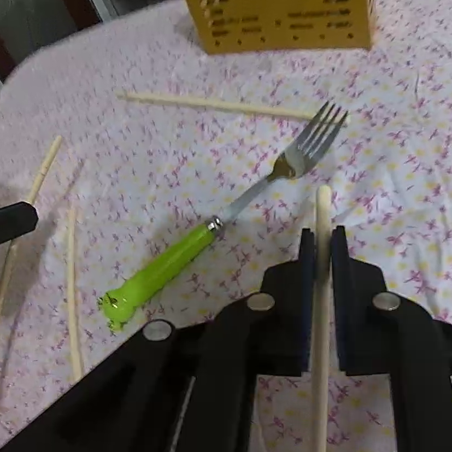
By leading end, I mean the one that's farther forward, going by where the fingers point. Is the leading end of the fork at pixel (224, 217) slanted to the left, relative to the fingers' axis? nope
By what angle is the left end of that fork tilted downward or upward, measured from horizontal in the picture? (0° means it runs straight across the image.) 39° down
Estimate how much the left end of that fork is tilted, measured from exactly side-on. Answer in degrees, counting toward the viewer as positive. 6
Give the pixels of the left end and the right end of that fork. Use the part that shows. (102, 319) and (349, 115)
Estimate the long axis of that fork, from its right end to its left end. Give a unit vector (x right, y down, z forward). [-0.77, 0.64, -0.07]
